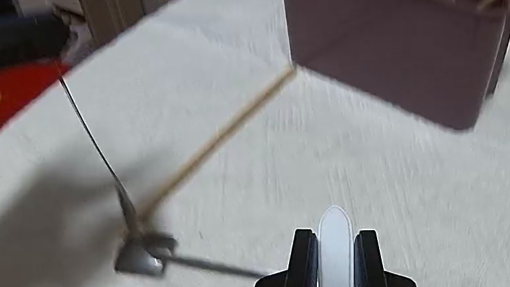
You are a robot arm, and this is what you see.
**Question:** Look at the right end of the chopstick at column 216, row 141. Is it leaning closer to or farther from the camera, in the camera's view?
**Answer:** farther from the camera

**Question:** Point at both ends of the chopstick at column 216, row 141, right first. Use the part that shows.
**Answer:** column 296, row 67 and column 140, row 217

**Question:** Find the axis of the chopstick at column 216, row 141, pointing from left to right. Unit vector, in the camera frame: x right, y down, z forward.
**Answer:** (0.62, -0.63, 0.47)

